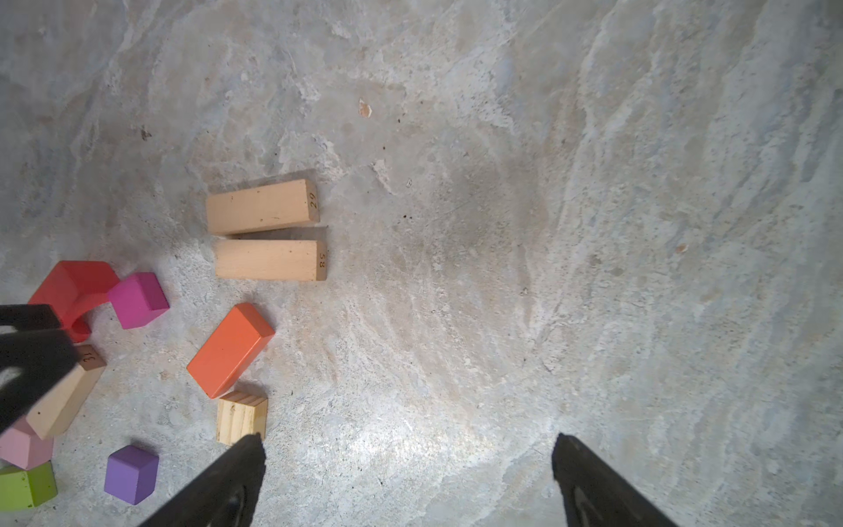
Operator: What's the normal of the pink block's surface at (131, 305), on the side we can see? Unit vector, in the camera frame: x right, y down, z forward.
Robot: [-0.13, -0.01, -0.99]
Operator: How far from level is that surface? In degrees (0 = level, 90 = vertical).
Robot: 0°
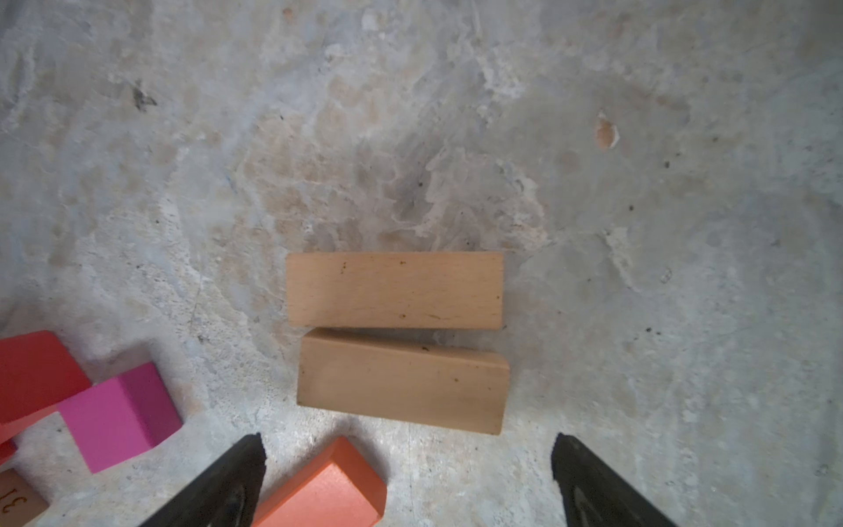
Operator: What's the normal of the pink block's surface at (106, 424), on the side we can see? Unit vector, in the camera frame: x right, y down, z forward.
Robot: [-0.01, 0.05, -1.00]
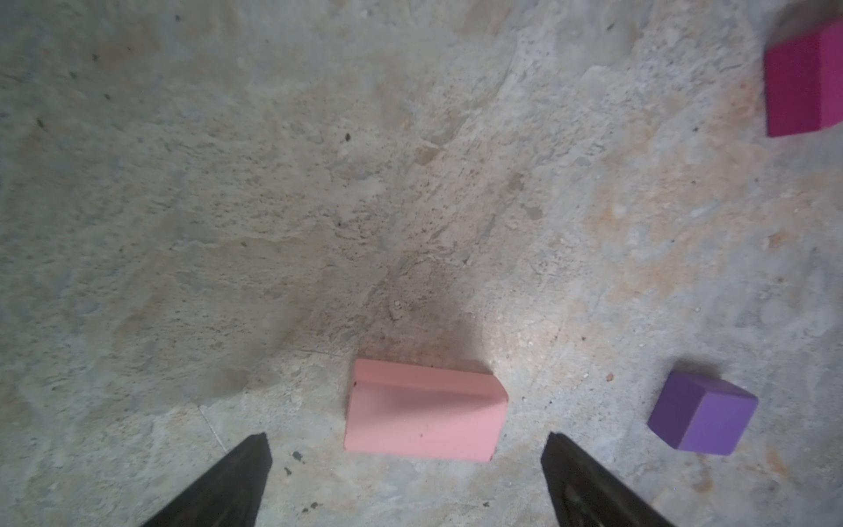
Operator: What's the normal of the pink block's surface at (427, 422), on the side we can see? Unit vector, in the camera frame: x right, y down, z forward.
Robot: [0.15, 0.22, -0.97]
